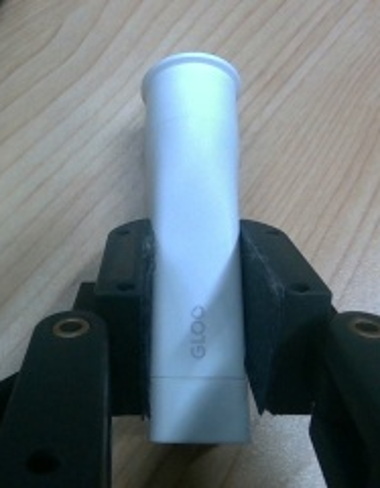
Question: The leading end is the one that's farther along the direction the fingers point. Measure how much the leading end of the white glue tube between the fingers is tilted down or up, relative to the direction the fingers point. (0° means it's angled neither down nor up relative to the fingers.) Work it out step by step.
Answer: Ends: upper [193, 53]; lower [201, 443]
Axis, lower to upper (right, down, forward): x=-0.02, y=-0.99, z=0.16
Fingers: x=-0.08, y=-0.30, z=0.95
Result: 63° up

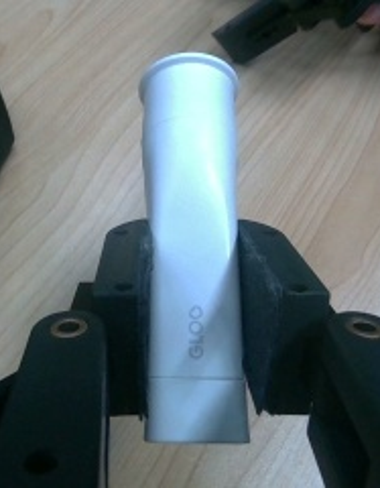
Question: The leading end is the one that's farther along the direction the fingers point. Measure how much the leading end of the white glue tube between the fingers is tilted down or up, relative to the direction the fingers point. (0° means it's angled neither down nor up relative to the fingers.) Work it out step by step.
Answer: Ends: upper [179, 53]; lower [199, 443]
Axis, lower to upper (right, down, forward): x=-0.05, y=-0.94, z=0.33
Fingers: x=-0.08, y=-0.30, z=0.95
Result: 53° up

